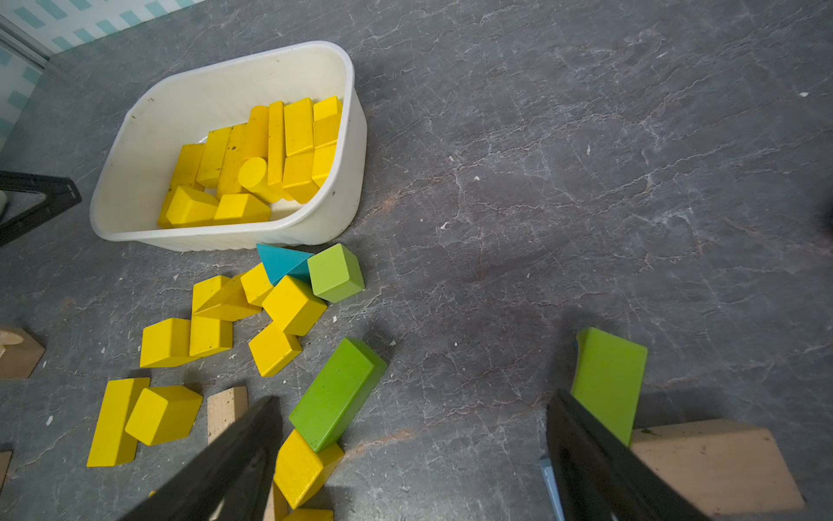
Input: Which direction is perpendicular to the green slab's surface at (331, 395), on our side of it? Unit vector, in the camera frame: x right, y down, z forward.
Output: [-0.26, -0.33, -0.91]
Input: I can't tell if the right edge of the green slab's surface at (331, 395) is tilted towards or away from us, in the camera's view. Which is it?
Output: towards
